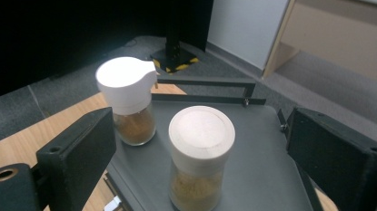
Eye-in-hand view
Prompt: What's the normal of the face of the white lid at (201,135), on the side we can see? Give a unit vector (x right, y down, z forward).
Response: (0.00, -0.73, -0.69)

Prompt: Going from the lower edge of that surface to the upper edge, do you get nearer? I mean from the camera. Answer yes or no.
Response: No.

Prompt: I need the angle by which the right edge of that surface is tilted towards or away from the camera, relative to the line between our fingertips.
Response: 1° towards.

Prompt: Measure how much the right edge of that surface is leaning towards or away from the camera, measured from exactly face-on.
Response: 4° away.

